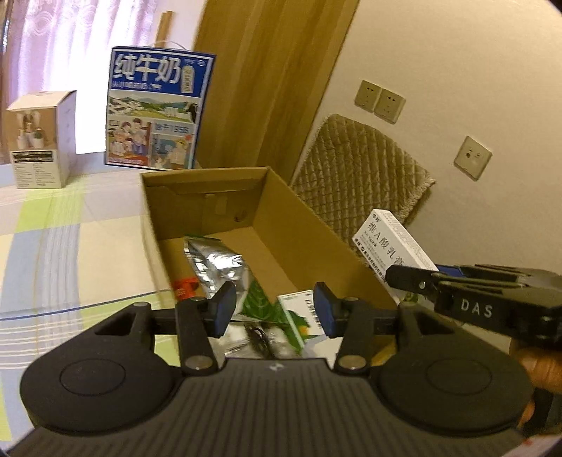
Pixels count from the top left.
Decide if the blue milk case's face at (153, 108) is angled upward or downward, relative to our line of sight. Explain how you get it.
Normal (right, down, forward): (0.17, 0.65, -0.74)
Result: downward

